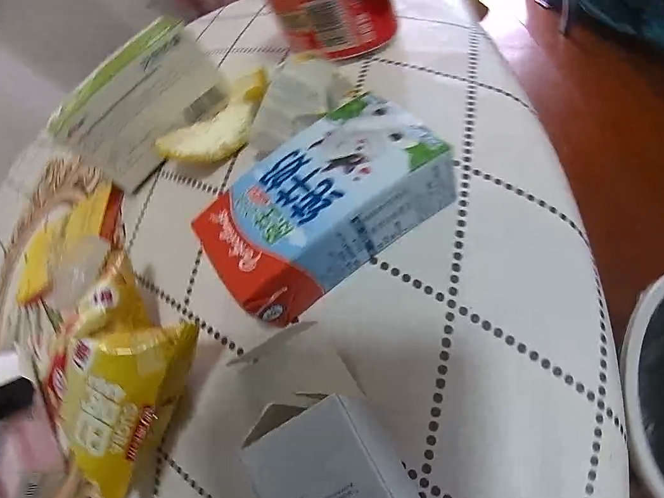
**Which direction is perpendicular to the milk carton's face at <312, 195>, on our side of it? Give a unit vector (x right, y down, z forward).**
[-0.29, -0.43, -0.85]

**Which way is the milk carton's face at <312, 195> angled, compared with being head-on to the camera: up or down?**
Up.

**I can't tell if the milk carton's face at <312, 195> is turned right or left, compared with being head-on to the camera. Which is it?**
Left.

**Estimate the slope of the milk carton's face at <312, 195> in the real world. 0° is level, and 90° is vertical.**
2 degrees.

